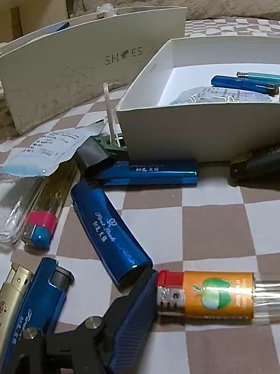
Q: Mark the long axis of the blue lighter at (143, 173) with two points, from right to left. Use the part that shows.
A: (197, 172) and (90, 176)
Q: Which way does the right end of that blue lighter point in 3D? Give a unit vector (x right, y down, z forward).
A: [0.97, -0.02, -0.26]
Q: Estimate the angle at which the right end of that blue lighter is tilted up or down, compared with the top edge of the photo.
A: 2° up
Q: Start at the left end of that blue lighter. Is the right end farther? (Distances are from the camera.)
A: no
